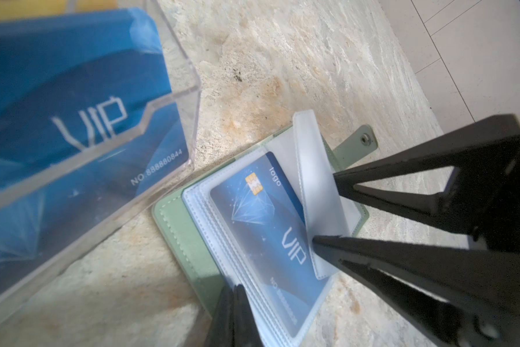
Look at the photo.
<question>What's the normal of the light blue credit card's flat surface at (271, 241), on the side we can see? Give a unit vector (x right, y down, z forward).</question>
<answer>x=0.59, y=-0.29, z=-0.75</answer>
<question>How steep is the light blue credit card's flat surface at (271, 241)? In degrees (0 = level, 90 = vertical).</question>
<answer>3°</answer>
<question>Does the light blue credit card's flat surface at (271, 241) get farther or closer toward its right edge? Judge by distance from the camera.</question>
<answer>farther</answer>
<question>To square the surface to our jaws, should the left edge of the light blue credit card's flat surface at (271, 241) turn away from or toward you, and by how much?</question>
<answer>turn it away from me by 28°</answer>
